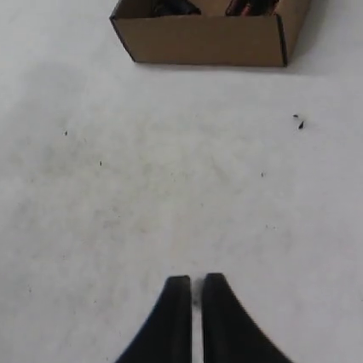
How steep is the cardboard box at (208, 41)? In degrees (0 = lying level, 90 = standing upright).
0 degrees
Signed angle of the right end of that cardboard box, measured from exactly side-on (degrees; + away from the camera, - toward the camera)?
-26
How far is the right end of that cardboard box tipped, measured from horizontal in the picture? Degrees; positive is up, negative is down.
-1
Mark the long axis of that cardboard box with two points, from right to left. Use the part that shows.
(305, 42) and (112, 39)
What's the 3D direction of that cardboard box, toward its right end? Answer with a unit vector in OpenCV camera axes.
[0.88, 0.15, -0.44]
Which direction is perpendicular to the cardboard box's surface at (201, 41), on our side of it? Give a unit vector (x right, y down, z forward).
[-0.33, 0.86, -0.39]
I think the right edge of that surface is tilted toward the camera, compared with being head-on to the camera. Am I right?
yep
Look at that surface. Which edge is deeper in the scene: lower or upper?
the lower edge
